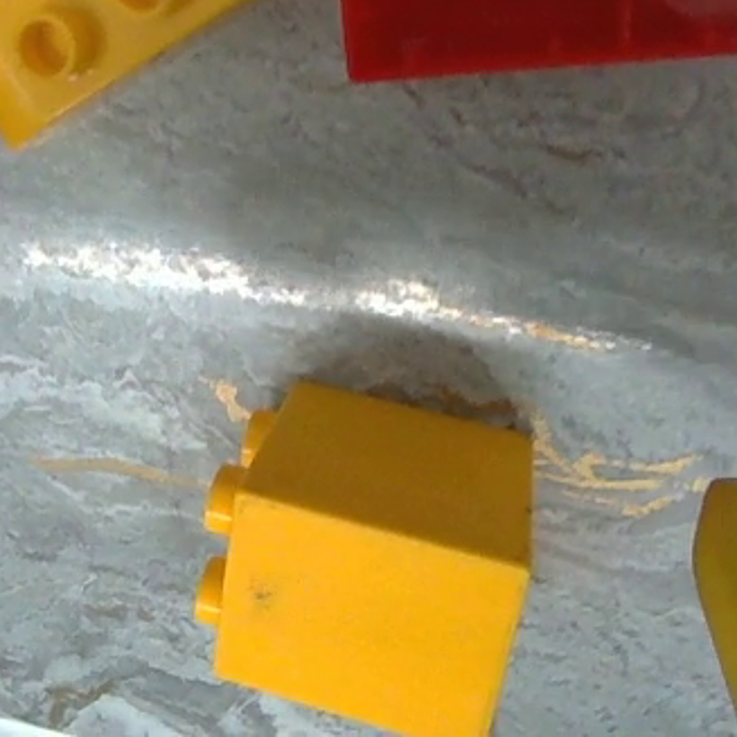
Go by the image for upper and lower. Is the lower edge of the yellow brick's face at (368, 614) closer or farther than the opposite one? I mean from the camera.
farther
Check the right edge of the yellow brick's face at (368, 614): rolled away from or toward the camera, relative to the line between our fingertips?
toward the camera
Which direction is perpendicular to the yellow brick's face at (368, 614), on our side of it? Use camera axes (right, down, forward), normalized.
x=-0.18, y=0.45, z=-0.88
